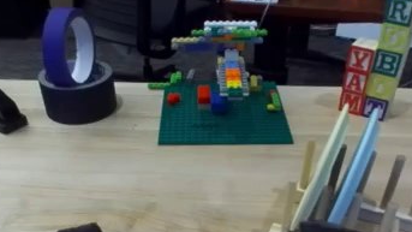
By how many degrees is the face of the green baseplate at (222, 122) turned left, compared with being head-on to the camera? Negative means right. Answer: -3
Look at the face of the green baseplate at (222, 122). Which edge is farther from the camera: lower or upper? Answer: the upper edge
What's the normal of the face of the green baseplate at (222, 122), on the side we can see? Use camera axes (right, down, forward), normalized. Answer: x=0.00, y=-0.85, z=-0.52
